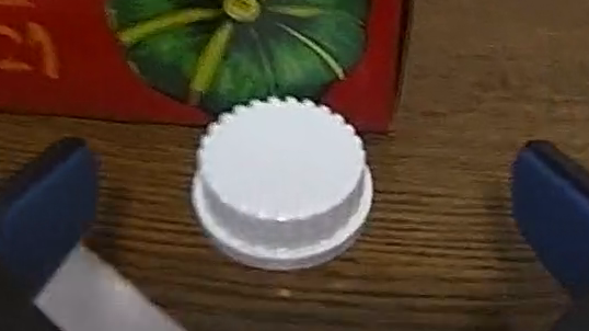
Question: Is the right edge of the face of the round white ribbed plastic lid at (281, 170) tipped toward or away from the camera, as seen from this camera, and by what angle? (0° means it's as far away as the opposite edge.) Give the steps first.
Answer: Normal (right, down, forward): x=-0.02, y=-0.62, z=-0.79
Result: toward by 2°

